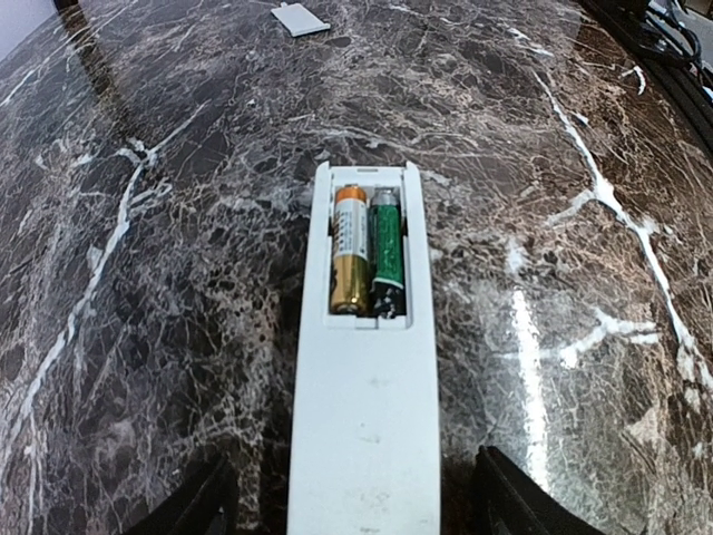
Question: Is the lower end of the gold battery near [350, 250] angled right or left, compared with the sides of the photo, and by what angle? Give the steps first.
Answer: Ends: lower [349, 314]; upper [351, 185]
Result: Left by 1 deg

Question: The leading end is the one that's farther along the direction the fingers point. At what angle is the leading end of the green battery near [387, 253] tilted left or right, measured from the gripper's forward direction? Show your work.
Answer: Ends: upper [384, 188]; lower [389, 318]
Axis, lower to upper (right, down, forward): (0.01, -0.86, 0.51)
Fingers: (-0.02, -0.40, 0.92)
Result: Right by 2 deg

